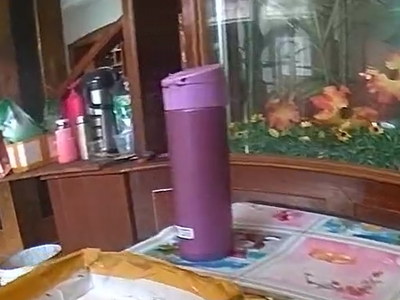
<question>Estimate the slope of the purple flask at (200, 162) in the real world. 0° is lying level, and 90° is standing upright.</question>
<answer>89 degrees</answer>
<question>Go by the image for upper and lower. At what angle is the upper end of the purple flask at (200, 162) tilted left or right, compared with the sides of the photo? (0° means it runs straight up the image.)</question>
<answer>5 degrees left</answer>
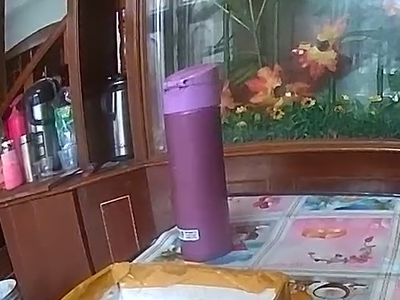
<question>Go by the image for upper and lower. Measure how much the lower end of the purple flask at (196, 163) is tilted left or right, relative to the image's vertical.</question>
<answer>6 degrees right</answer>
